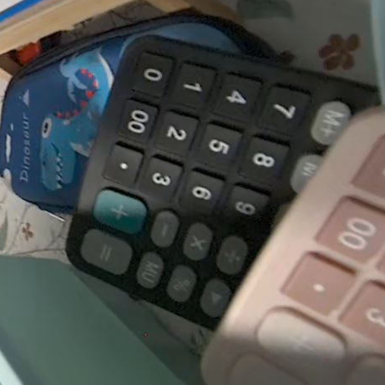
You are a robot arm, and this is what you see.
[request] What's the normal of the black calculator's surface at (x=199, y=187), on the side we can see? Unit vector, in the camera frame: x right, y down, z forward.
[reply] [-0.06, 0.26, -0.96]
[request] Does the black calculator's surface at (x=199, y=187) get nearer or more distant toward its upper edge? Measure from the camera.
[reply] nearer
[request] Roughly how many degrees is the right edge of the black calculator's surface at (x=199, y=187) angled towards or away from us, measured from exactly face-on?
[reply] towards by 3°
